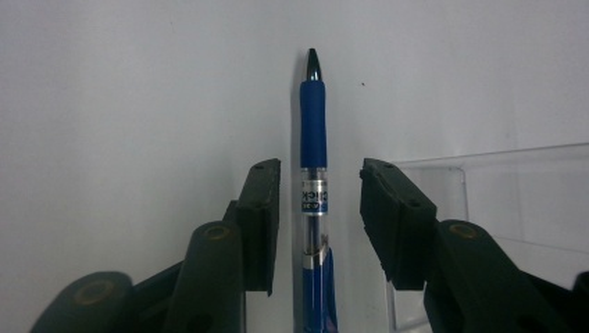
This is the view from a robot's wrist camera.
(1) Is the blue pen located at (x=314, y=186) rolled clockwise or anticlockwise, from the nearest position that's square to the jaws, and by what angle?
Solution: anticlockwise by 1 deg
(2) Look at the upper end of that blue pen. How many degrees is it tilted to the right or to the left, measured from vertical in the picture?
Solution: left by 1 deg
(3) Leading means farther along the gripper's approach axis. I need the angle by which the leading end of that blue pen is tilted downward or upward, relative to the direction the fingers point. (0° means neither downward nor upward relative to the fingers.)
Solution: up by 69 deg
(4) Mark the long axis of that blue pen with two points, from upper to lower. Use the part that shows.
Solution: (x=311, y=49) and (x=317, y=332)
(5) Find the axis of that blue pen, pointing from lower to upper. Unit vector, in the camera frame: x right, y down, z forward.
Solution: x=-0.02, y=-1.00, z=0.05
